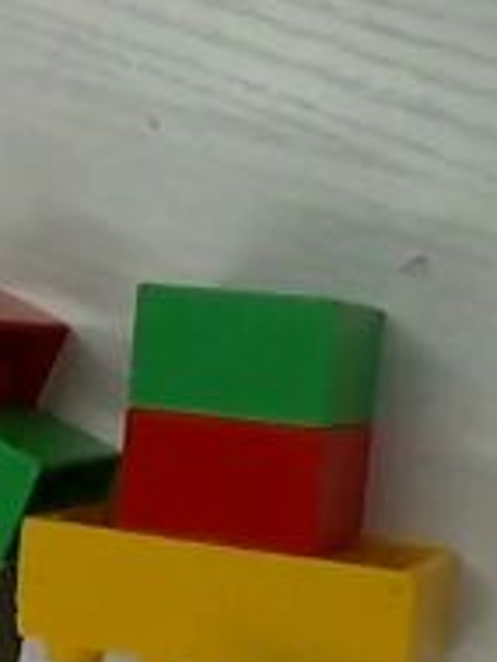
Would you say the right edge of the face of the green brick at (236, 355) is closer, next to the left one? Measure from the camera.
yes

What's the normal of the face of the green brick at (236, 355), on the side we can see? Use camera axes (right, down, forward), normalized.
(-0.32, -0.02, -0.95)

